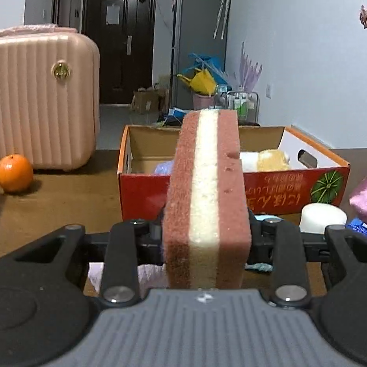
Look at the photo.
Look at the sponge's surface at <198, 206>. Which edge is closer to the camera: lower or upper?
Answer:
lower
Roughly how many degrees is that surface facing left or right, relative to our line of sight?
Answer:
3 degrees left
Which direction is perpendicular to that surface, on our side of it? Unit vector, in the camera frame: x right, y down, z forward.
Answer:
x=-0.07, y=-0.76, z=-0.64
